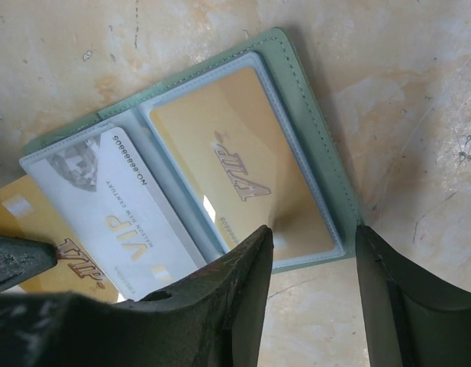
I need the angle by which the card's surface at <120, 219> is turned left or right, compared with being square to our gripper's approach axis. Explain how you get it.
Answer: Normal (right, down, forward): (-0.29, 0.37, -0.88)
Fingers: (0.17, -0.76, 0.63)
Result: Left by 4°
